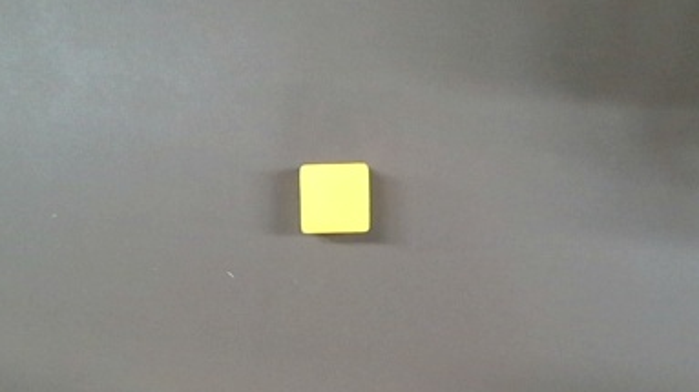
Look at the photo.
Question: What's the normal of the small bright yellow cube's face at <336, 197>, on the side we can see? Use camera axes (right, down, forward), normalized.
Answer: x=0.03, y=-0.01, z=-1.00

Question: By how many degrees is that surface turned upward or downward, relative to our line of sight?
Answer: 0 degrees

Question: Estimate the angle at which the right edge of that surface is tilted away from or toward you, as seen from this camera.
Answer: 1 degree away from me

